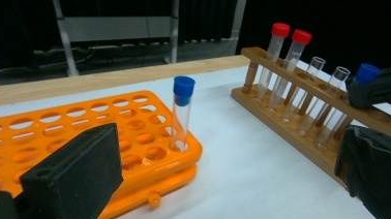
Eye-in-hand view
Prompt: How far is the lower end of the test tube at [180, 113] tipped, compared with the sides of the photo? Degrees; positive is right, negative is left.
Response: -6

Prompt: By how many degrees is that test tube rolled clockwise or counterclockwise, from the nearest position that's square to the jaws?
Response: 9 degrees clockwise

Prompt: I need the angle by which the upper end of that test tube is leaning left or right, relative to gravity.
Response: 1 degree right

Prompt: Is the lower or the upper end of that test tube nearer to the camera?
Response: the upper end

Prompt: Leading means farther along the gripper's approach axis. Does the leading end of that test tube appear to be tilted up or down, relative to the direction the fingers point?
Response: down

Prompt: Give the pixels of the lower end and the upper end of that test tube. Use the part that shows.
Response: [177, 150] and [184, 76]

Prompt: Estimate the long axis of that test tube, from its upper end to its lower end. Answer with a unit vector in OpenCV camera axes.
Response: x=-0.12, y=0.82, z=0.56

